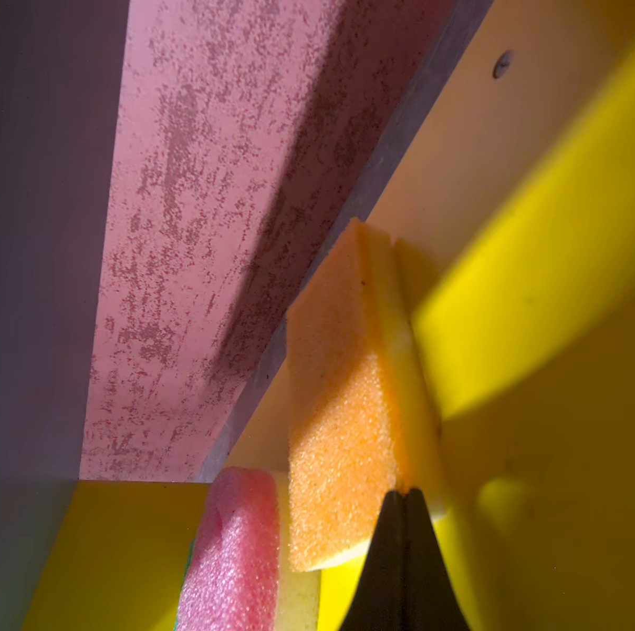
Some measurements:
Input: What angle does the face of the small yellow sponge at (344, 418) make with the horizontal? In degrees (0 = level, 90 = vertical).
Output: 7°
